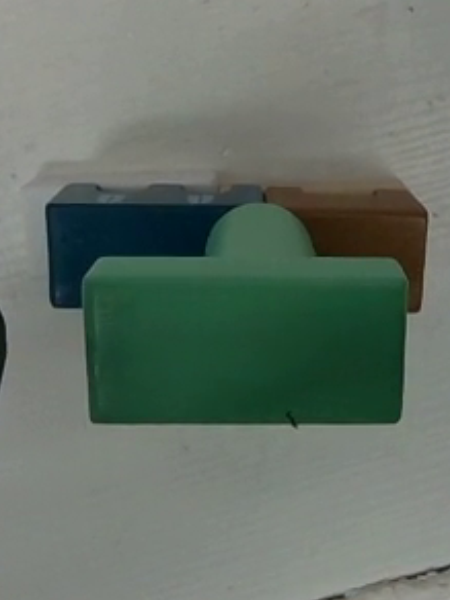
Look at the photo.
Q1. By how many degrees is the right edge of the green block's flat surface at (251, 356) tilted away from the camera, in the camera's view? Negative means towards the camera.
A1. -2

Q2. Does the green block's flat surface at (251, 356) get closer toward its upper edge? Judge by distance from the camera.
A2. Yep.

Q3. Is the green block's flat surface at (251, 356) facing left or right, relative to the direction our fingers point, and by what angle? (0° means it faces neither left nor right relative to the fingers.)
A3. 1 degree left.

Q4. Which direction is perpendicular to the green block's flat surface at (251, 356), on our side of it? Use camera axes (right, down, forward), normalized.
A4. [-0.07, 0.22, -0.97]

